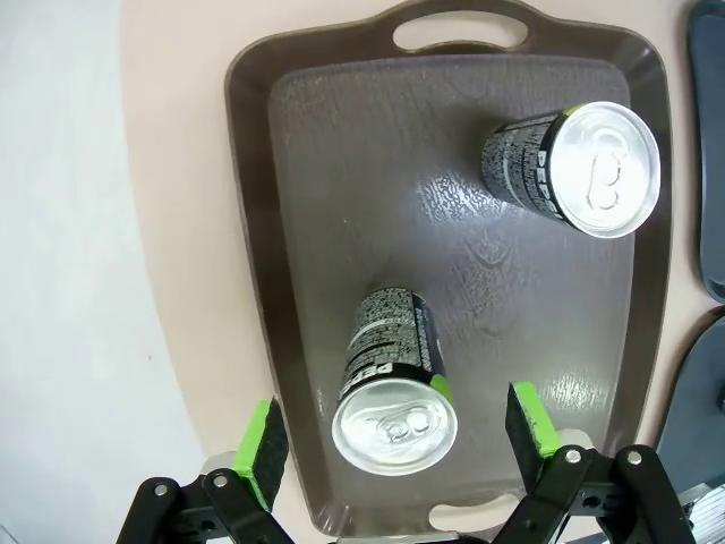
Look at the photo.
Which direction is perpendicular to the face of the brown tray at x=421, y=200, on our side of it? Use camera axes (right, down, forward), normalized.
(-0.03, 0.28, -0.96)
